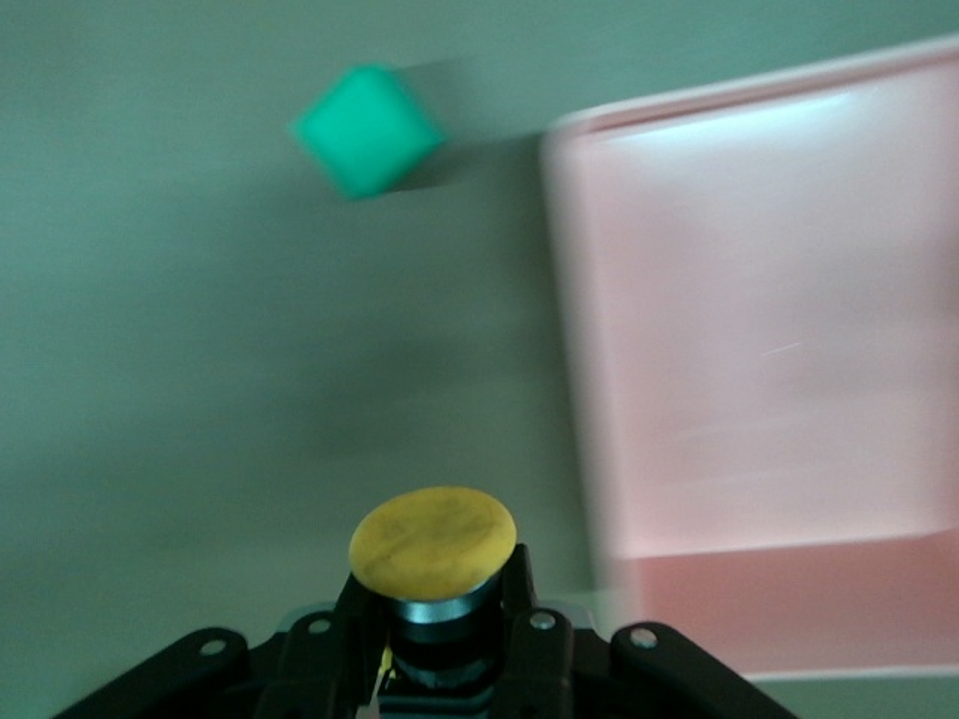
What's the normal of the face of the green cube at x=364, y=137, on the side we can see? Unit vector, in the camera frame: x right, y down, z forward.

[-0.07, 0.38, -0.92]

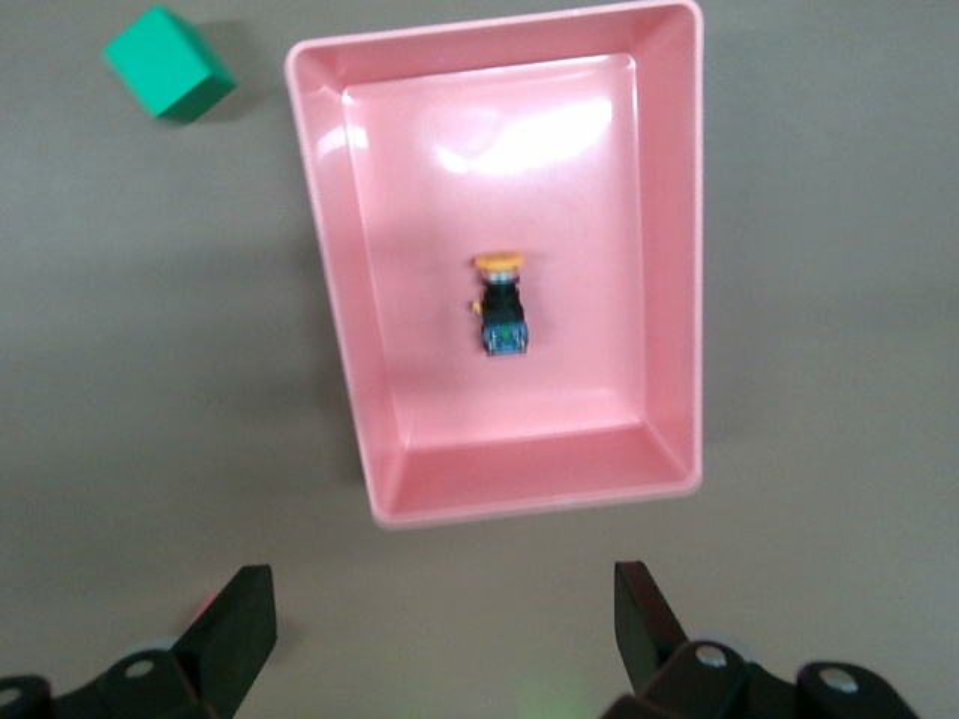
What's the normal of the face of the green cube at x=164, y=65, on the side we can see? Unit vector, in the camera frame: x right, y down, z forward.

[0.08, 0.34, -0.94]

